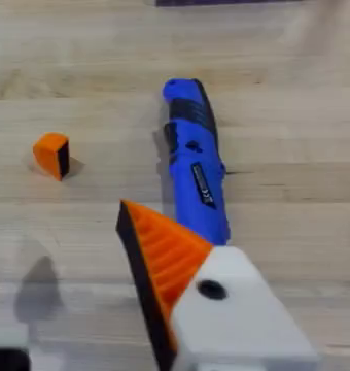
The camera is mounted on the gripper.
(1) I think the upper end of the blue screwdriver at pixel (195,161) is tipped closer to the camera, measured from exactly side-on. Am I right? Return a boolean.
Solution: False
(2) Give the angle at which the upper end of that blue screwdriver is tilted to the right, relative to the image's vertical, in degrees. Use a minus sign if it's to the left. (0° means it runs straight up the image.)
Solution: -8
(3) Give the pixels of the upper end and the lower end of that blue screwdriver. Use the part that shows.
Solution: (183,76) and (206,246)
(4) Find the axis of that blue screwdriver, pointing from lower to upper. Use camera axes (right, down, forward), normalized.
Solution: [-0.09, -0.93, 0.35]
